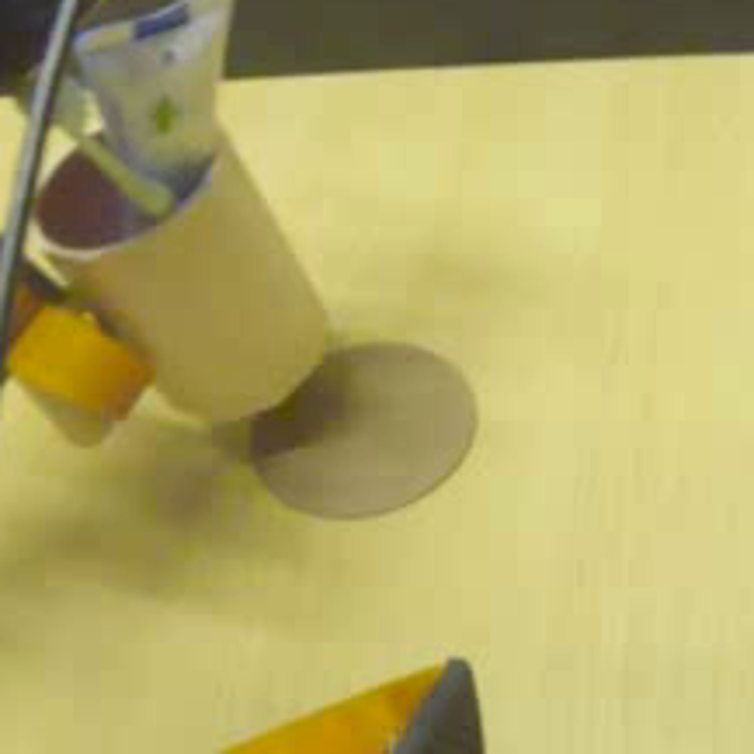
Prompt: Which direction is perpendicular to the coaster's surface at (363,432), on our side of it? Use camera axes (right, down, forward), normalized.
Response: x=-0.27, y=-0.64, z=-0.72

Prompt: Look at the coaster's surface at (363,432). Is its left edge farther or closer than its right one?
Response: farther

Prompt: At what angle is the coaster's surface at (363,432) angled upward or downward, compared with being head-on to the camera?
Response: up by 38 degrees

